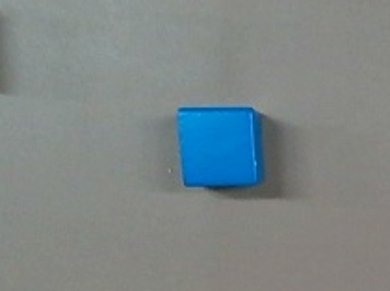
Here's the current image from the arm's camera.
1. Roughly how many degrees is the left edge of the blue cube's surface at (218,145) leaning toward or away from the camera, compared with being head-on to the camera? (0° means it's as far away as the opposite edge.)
10° away from the camera
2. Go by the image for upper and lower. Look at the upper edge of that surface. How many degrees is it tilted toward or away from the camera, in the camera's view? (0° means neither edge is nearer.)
1° away from the camera
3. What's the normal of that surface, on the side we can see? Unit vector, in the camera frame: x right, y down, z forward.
x=-0.21, y=-0.01, z=-0.98
